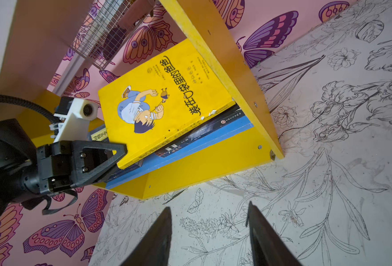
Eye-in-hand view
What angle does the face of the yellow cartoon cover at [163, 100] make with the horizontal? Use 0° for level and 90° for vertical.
33°.

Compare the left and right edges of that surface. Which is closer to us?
The right edge.

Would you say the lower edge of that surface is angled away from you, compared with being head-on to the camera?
Nope.

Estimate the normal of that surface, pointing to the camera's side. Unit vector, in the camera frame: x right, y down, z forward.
x=-0.30, y=-0.23, z=-0.93

